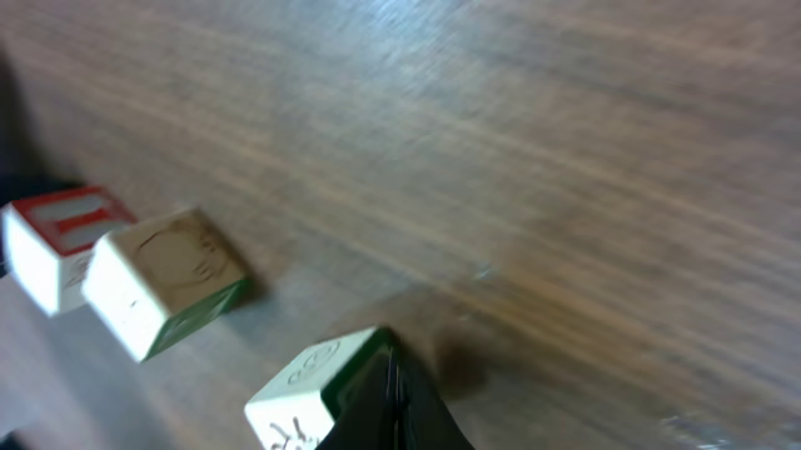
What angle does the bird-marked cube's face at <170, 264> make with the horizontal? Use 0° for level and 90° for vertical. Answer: 88 degrees
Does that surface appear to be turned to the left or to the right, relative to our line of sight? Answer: To the right
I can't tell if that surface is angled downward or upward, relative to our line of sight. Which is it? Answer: Upward
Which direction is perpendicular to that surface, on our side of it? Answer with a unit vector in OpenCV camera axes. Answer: [0.61, -0.55, -0.57]
